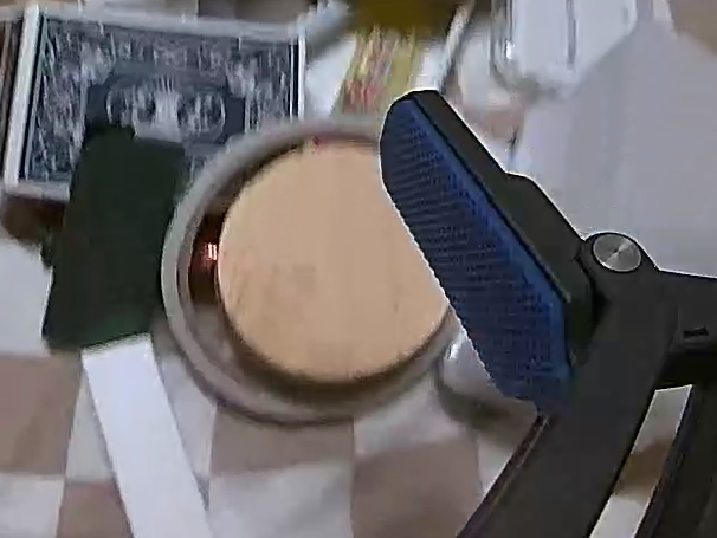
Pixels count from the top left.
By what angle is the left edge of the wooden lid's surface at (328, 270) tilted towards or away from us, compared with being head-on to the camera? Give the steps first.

Normal (right, down, forward): (0.24, -0.23, -0.95)
Result: Towards by 12 degrees

